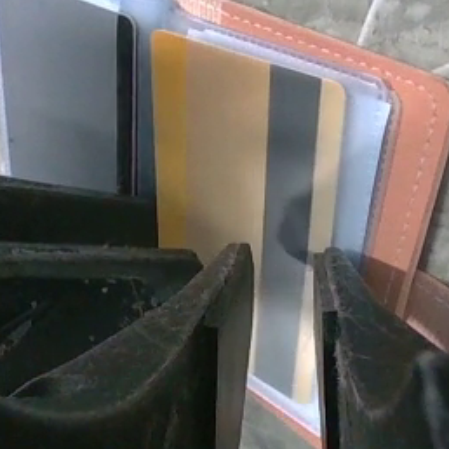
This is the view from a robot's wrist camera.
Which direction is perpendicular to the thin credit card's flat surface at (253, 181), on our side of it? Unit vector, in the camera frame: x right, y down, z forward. (-0.66, 0.36, -0.65)
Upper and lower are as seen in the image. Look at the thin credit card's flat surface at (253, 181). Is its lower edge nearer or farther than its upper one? Farther
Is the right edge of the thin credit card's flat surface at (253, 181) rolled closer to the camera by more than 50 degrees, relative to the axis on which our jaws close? No
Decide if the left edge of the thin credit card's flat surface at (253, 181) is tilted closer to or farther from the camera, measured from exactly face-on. Farther
